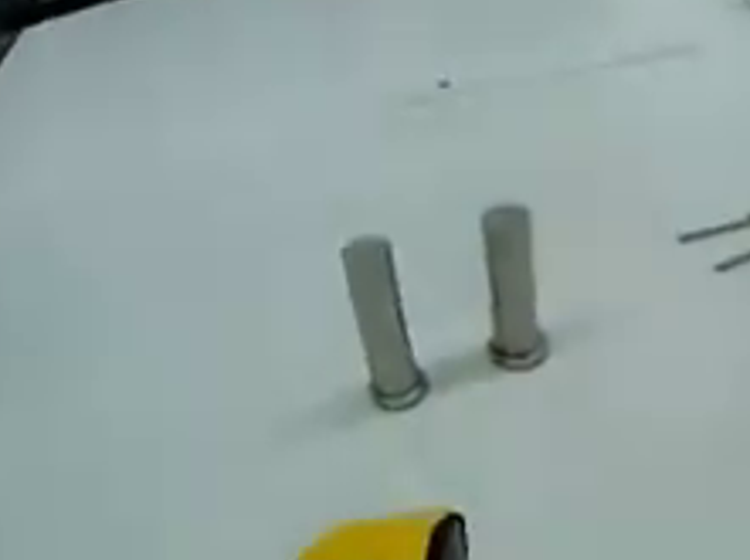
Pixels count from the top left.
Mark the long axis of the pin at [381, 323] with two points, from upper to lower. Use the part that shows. [363, 237] and [404, 409]
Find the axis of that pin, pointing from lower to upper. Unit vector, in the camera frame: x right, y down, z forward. [-0.18, -0.83, -0.54]
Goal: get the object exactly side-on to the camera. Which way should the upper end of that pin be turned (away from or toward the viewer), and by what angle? Turn it 36° away from the viewer.
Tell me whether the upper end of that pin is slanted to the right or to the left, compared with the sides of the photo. To the left.
